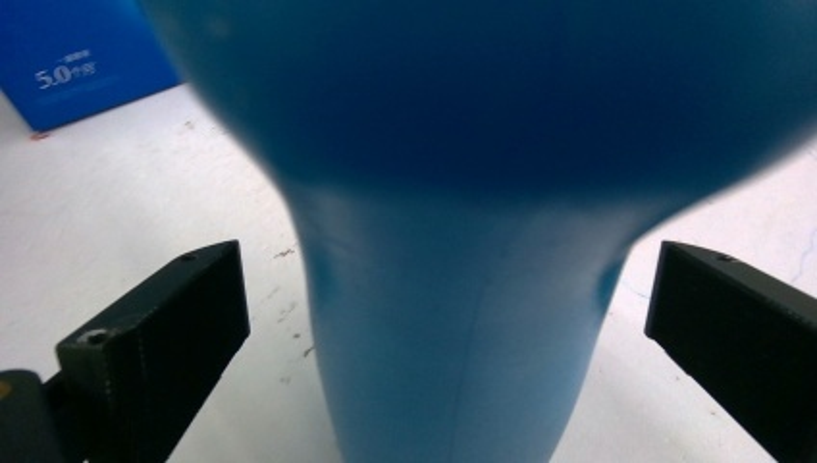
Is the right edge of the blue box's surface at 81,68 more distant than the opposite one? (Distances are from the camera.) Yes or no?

Yes.

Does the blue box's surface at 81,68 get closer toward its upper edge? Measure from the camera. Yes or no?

Yes.

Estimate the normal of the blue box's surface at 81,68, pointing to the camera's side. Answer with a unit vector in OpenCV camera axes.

x=0.69, y=0.51, z=-0.52

